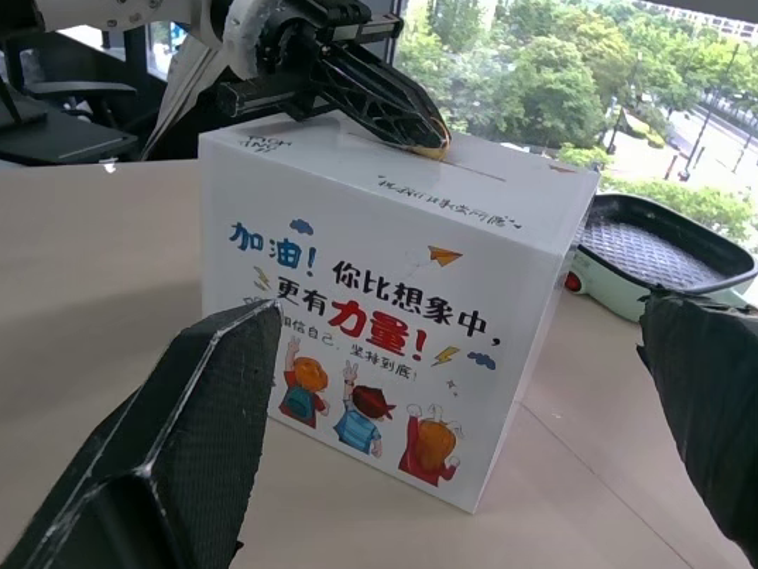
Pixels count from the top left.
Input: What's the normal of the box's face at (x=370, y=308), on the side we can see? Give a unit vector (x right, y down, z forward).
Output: (-0.50, 0.33, -0.80)
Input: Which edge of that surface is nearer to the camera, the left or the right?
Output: The right edge
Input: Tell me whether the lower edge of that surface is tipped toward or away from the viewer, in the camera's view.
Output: Away from the viewer
